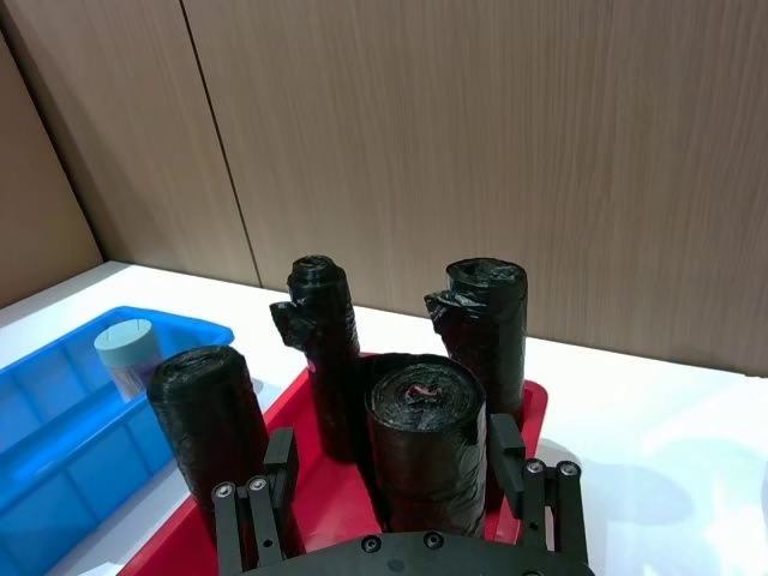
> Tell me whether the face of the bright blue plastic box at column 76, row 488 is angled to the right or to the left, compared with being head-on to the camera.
right
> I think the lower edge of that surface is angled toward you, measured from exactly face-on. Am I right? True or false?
false
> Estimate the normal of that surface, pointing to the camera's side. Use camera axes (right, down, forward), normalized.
(0.89, 0.18, -0.42)
